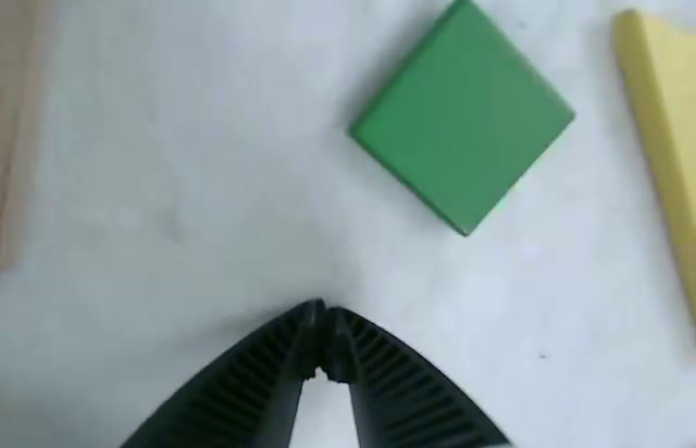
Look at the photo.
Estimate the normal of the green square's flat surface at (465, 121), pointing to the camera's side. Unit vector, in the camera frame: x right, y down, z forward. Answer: [0.11, 0.13, -0.99]
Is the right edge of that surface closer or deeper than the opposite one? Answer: Deeper.
